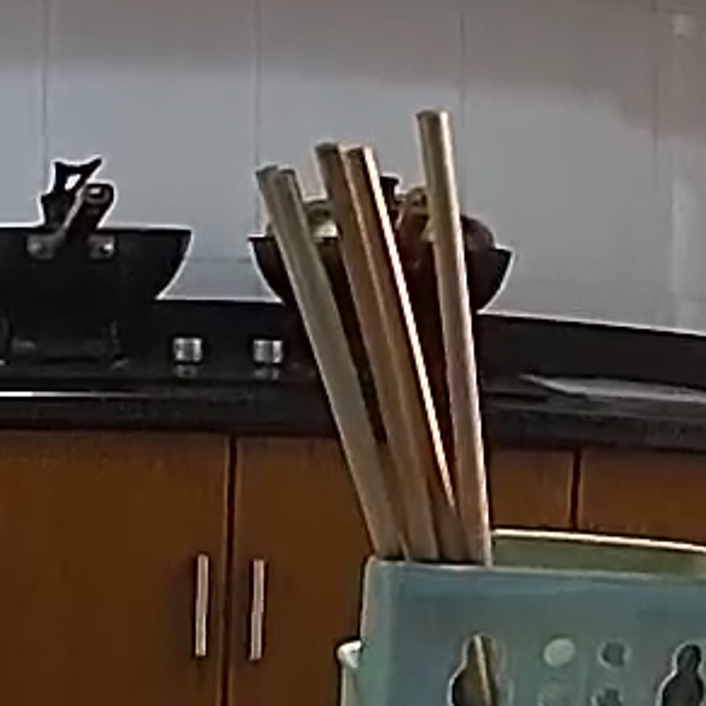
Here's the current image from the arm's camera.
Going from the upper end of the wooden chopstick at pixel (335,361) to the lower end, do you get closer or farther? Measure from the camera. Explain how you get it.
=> Ends: lower (396,560); upper (270,165)
Axis, upper to lower (right, down, forward): [0.26, 0.89, 0.37]
Result: Farther
